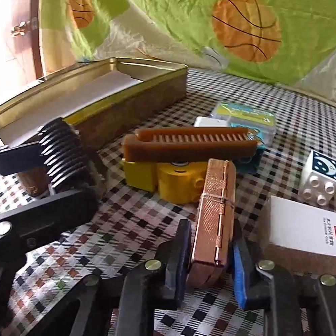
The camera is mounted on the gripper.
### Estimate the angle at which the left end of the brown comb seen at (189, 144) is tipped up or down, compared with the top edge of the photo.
1° down

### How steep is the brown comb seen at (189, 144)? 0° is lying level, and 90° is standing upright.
0°

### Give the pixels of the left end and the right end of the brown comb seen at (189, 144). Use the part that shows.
(122, 146) and (257, 144)

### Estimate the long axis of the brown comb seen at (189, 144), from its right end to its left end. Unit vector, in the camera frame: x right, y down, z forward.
x=-1.00, y=0.04, z=-0.02

